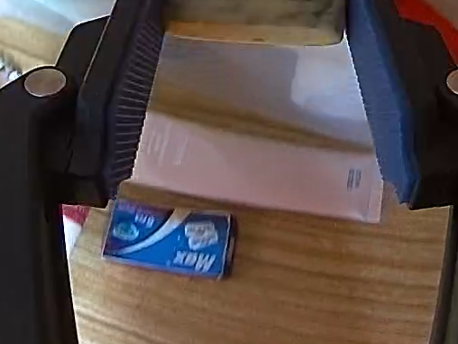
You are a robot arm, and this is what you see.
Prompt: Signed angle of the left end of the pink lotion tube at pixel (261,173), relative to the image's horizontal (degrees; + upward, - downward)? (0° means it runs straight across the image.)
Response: 11

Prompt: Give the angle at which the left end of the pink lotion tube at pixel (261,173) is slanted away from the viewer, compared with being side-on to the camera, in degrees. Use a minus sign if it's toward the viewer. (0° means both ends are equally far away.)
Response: 8

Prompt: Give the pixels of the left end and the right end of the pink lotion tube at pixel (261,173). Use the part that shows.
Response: (138,144) and (385,191)

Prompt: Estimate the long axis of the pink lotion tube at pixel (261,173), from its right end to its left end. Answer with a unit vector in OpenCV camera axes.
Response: [-0.96, -0.22, 0.18]

